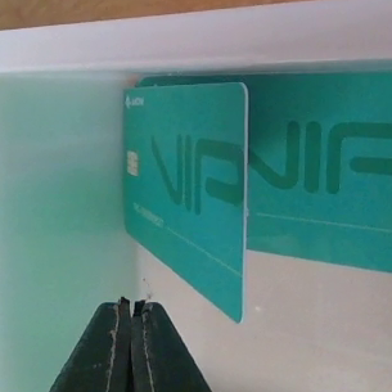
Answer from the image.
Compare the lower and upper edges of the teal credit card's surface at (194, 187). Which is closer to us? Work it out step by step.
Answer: Normal (right, down, forward): (-0.87, 0.09, -0.49)
Result: upper
